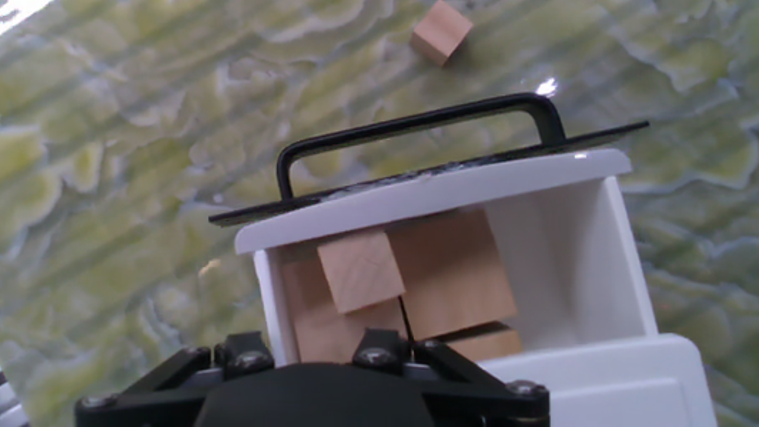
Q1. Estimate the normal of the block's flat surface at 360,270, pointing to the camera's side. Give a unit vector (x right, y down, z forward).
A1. [0.03, -0.08, -1.00]

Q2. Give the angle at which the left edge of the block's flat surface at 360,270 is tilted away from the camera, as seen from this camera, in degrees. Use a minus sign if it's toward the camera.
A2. 0

